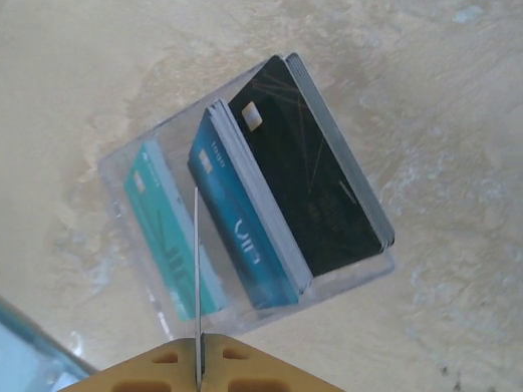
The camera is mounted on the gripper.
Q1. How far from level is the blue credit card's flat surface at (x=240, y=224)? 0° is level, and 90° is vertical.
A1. 66 degrees

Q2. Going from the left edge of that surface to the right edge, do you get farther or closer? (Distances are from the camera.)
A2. Closer

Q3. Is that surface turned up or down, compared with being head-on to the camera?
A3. Down

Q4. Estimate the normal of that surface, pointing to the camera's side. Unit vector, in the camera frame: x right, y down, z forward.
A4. (-0.82, 0.33, -0.46)

